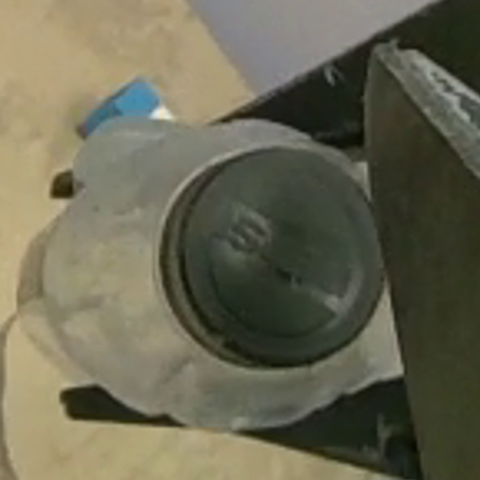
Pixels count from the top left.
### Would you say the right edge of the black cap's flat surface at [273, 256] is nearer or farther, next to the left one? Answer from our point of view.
Farther.

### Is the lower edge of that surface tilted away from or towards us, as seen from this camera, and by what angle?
0°.

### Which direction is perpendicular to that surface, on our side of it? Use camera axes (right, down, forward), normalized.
[0.13, -0.02, -0.99]

